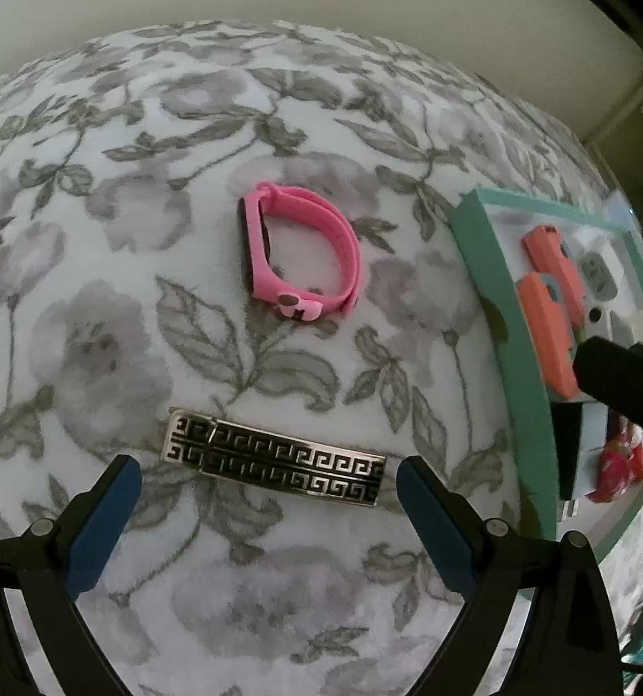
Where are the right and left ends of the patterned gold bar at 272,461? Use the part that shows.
381,483 and 164,431
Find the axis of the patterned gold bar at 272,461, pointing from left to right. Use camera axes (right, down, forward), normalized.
x=0.95, y=0.26, z=0.17
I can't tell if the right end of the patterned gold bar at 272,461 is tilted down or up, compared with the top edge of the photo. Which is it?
down
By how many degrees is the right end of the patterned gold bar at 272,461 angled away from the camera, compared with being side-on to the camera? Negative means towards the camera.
7
